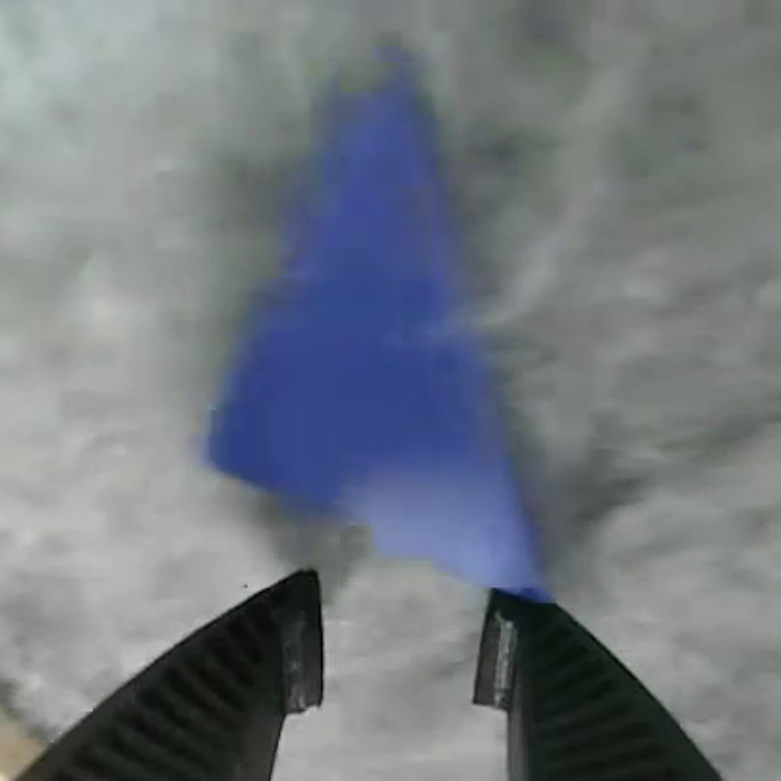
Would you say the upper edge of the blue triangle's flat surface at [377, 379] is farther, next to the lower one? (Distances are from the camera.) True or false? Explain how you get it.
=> Normal (right, down, forward): (-0.01, 0.41, -0.91)
Result: false
